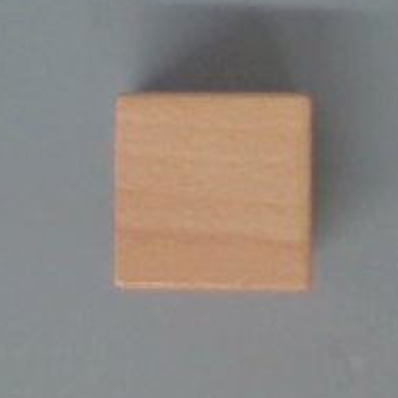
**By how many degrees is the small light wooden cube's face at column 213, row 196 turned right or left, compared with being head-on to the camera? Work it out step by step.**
Normal (right, down, forward): (-0.03, 0.06, -1.00)
Result: 1° left

